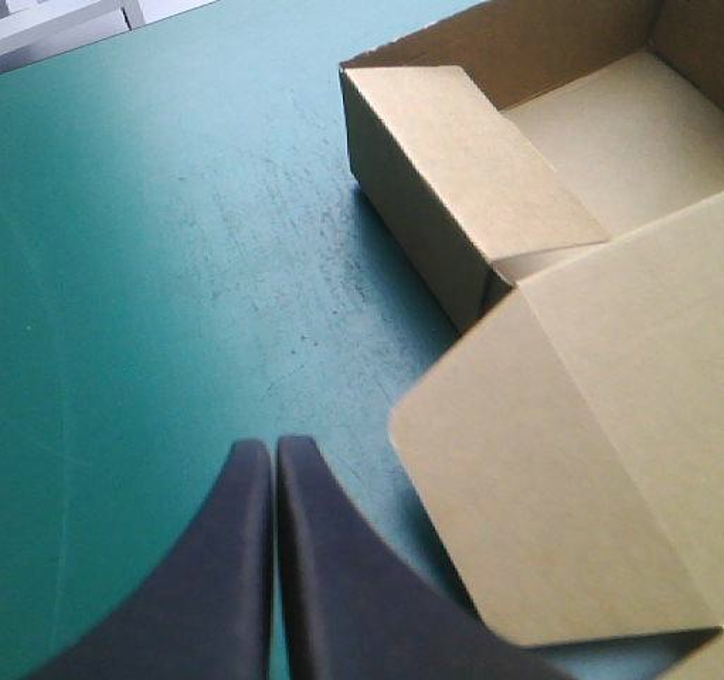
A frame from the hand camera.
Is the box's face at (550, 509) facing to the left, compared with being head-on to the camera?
Yep

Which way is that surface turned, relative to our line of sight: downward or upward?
Down

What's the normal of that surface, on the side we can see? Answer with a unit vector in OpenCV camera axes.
[-0.71, 0.19, -0.68]

